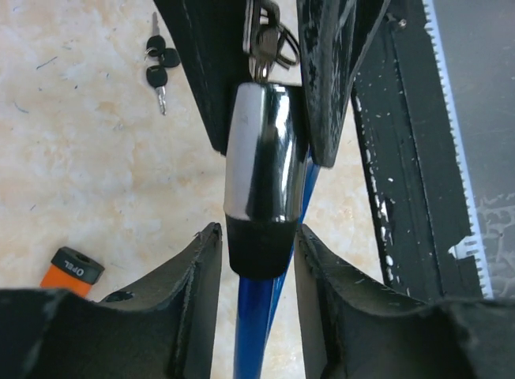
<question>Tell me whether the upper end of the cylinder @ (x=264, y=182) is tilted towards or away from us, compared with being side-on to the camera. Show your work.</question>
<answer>Ends: upper (x=272, y=83); lower (x=257, y=279)
Axis, lower to upper (right, down, forward): [0.07, -0.97, -0.24]
Result: towards us</answer>
